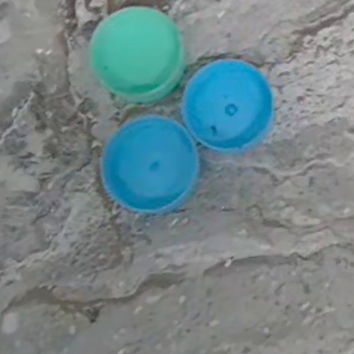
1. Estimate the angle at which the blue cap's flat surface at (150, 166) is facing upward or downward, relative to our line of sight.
8 deg upward
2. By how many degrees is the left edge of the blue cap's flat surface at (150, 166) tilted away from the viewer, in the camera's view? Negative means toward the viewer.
10
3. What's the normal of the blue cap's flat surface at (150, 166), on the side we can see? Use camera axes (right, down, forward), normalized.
[-0.15, -0.13, -0.98]
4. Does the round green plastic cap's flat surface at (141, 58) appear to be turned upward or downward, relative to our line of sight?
Upward
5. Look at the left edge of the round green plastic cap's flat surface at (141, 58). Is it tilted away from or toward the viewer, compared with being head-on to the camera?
Away from the viewer
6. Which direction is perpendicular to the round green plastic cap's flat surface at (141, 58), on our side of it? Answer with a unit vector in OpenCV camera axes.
[-0.20, -0.16, -0.97]
